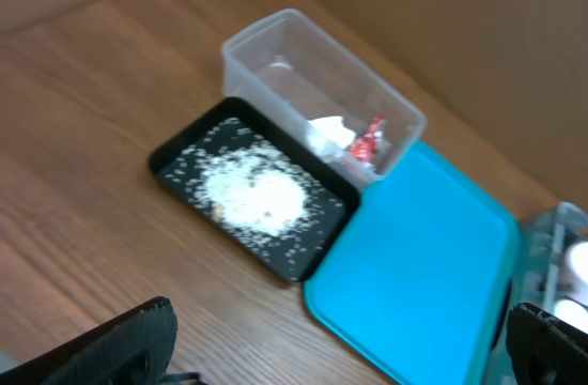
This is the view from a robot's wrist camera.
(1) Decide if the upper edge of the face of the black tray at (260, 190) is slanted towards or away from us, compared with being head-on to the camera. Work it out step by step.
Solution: Normal (right, down, forward): [0.26, -0.44, -0.86]
Result: away
